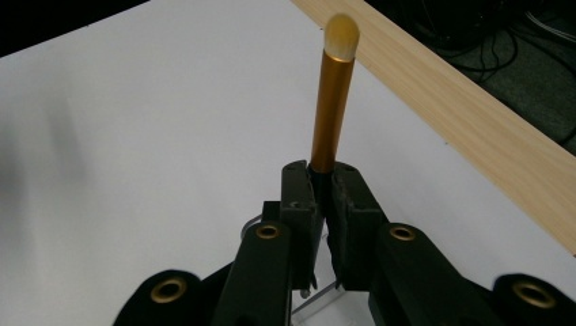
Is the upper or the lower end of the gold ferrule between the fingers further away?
lower
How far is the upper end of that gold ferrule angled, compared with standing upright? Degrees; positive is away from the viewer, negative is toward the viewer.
20
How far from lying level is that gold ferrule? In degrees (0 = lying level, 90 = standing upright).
69°
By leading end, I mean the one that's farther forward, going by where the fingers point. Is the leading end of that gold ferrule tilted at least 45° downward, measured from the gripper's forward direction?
yes
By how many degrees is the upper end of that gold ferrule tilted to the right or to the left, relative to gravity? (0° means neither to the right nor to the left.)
5° right
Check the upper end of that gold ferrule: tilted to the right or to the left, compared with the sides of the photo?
right
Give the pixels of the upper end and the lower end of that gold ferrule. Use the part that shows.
(339, 53) and (322, 172)
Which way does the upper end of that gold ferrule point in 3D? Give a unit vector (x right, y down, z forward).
(0.03, -0.75, -0.66)
